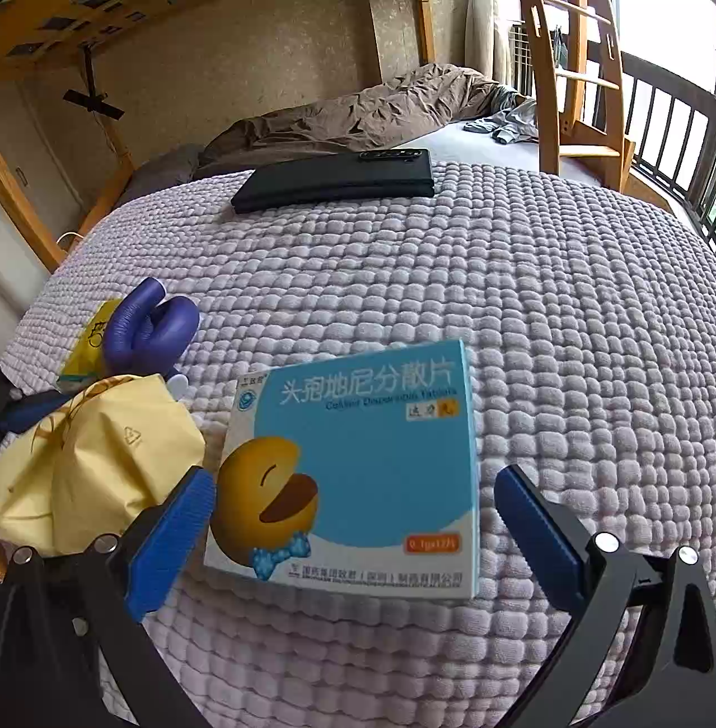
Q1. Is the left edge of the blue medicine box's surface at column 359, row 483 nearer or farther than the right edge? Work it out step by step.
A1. Normal (right, down, forward): (-0.28, -0.54, -0.79)
Result: farther

